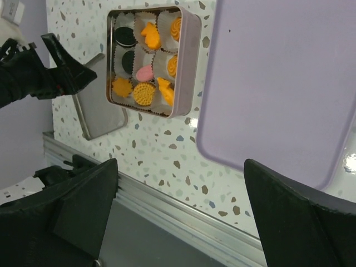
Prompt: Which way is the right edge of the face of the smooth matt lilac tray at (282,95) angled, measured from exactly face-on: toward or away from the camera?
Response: Toward

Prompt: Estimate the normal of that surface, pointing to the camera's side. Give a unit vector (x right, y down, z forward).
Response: [-0.57, 0.17, -0.80]

